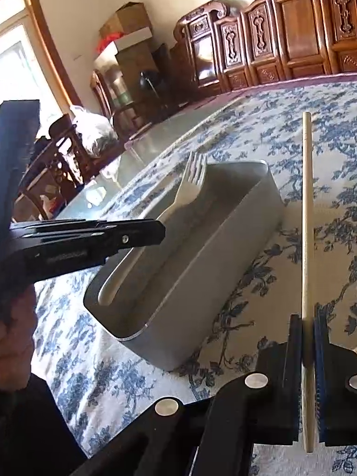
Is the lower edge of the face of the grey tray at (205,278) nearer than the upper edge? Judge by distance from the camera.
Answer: no
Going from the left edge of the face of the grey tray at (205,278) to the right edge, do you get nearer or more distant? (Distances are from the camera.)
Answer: more distant
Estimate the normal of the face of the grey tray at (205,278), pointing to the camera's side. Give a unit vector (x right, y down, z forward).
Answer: x=0.60, y=0.12, z=-0.79
